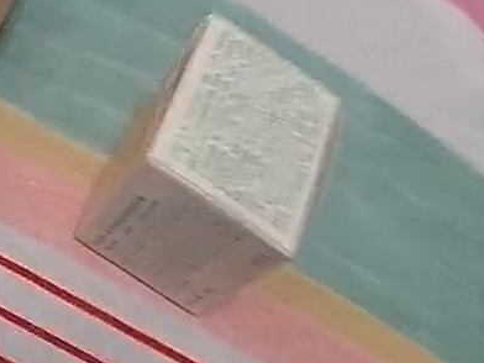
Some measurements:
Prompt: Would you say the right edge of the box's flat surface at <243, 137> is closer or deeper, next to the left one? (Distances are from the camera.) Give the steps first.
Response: Normal (right, down, forward): [0.48, -0.39, -0.78]
Result: deeper

